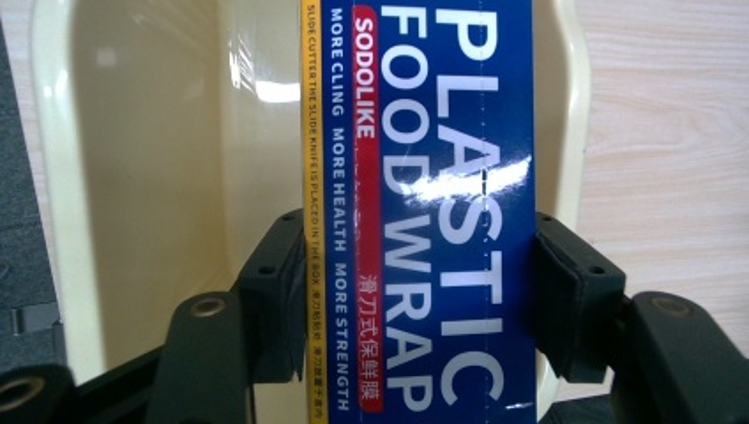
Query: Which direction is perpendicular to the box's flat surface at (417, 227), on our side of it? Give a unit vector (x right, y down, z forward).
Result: (0.08, 0.00, -1.00)
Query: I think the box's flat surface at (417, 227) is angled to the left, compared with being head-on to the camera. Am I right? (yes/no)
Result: no
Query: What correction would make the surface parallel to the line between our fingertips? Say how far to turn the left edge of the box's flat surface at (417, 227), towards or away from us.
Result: turn it 4 degrees away from us
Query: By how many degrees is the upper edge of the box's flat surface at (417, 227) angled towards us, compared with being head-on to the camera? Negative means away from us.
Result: 2
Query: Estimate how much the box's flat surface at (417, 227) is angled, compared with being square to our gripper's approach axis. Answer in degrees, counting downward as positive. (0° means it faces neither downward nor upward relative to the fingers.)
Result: -18
